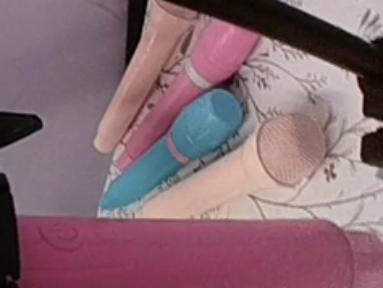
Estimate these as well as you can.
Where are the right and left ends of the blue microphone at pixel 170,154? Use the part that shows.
236,98 and 102,208
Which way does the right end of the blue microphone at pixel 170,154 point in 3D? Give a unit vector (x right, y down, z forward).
[0.52, -0.40, -0.75]
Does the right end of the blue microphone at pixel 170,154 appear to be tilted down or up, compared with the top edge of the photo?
up
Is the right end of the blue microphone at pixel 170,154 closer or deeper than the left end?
closer
